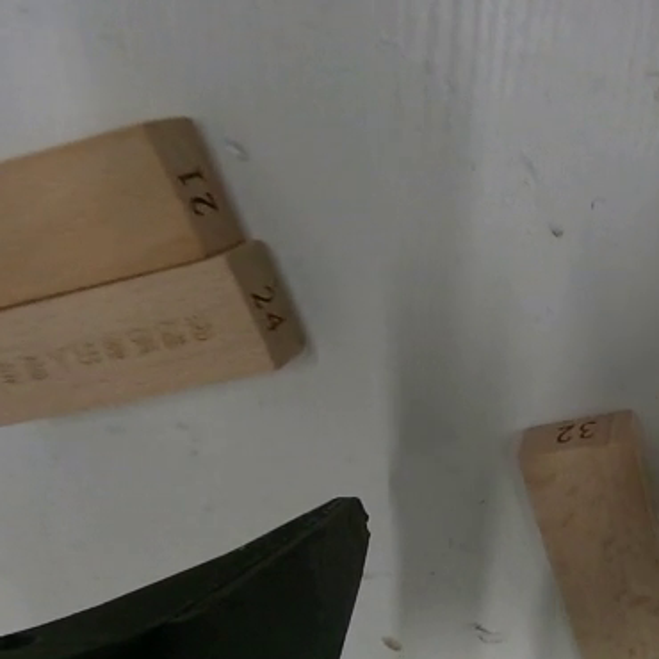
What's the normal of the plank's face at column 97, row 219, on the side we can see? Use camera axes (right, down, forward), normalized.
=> x=-0.39, y=0.35, z=-0.85
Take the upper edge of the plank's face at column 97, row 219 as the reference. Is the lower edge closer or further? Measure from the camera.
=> further
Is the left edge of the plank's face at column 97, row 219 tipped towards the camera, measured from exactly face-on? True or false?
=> false
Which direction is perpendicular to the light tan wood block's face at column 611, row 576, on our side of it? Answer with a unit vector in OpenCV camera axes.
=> x=-0.39, y=0.35, z=-0.85
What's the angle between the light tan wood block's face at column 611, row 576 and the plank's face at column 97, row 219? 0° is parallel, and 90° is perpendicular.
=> 0 deg
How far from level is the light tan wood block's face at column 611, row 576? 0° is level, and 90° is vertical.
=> 0 deg
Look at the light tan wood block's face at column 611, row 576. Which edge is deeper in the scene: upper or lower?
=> lower
